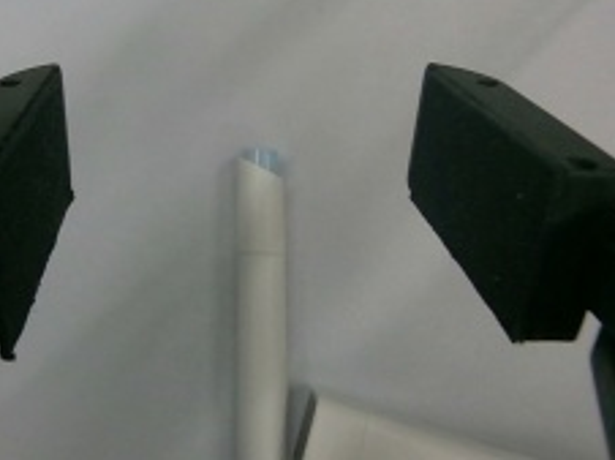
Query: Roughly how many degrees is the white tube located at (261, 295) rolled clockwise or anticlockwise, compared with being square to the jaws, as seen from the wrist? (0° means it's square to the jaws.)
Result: 1 degree clockwise
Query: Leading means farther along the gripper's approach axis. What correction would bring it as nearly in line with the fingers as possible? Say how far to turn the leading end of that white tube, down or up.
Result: Turn it 59 degrees down
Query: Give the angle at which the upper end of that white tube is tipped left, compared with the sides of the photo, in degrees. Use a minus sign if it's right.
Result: 0
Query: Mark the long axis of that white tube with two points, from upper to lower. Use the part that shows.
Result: (260, 151) and (262, 459)
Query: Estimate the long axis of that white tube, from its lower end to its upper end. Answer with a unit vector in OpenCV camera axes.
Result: x=-0.01, y=-1.00, z=0.08
